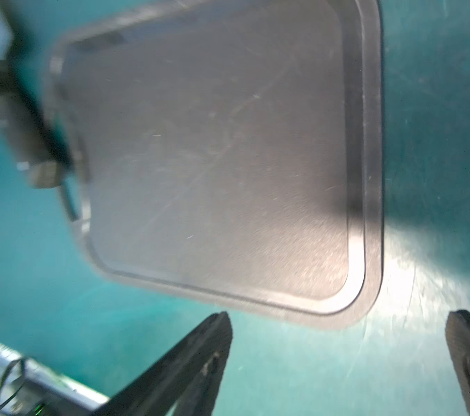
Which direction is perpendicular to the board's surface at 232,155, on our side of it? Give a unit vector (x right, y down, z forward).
[-0.65, 0.18, -0.74]
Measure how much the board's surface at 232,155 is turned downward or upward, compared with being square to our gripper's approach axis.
17° upward
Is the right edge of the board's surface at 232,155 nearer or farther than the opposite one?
nearer
